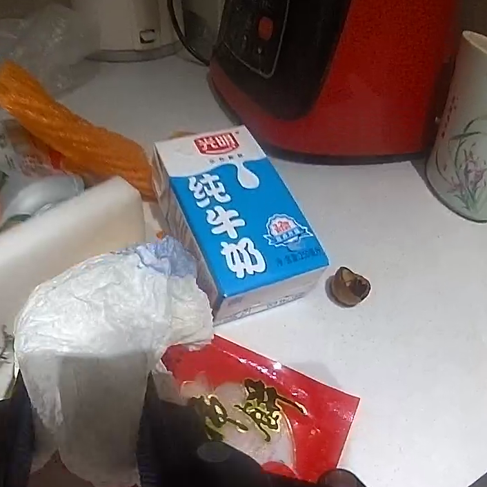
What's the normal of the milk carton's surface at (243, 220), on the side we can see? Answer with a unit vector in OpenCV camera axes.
x=0.21, y=-0.54, z=-0.82
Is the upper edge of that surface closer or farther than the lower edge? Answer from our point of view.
Farther
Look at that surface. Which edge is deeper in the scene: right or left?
Right
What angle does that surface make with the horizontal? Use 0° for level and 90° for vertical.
12°
